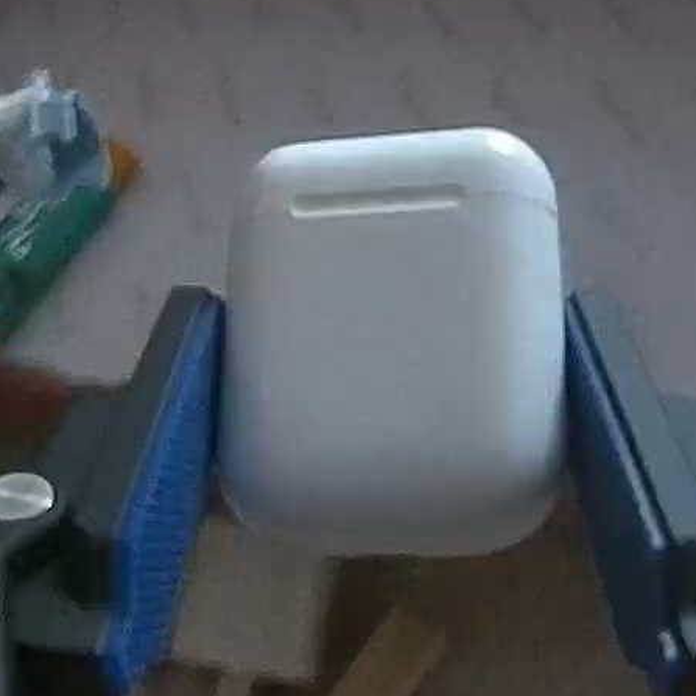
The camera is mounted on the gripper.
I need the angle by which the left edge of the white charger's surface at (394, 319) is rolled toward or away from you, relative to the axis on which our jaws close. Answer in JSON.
{"direction": "away", "degrees": 13}
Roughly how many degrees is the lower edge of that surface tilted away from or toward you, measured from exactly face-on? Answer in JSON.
{"direction": "toward", "degrees": 20}
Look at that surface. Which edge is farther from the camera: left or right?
The left edge.
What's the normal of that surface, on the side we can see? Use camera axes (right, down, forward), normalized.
(-0.24, -0.30, -0.92)
